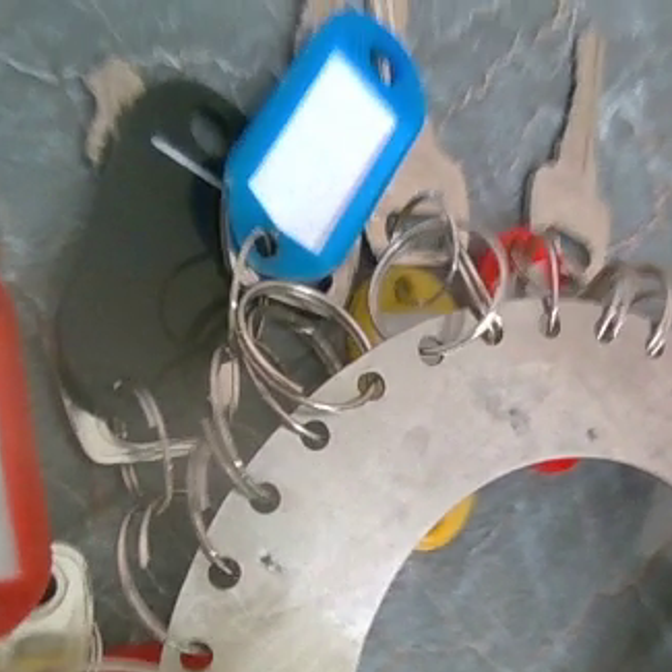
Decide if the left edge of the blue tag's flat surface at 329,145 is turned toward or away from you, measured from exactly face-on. Toward me.
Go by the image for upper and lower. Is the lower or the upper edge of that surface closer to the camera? The lower edge.
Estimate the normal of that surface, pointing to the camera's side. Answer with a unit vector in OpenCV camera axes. x=0.55, y=-0.11, z=-0.83
